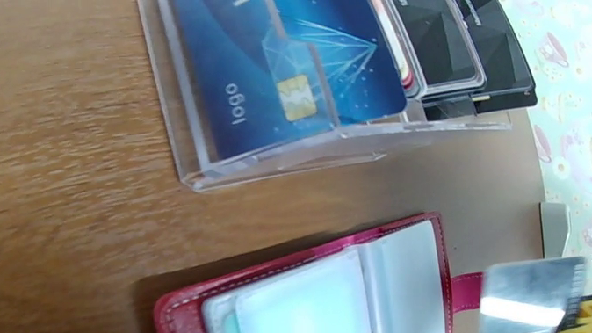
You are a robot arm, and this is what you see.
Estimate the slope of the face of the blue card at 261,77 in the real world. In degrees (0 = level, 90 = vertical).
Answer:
65 degrees
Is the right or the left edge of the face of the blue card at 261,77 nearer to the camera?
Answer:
the right edge
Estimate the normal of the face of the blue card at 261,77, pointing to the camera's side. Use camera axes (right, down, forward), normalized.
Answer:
[-0.40, 0.00, -0.92]
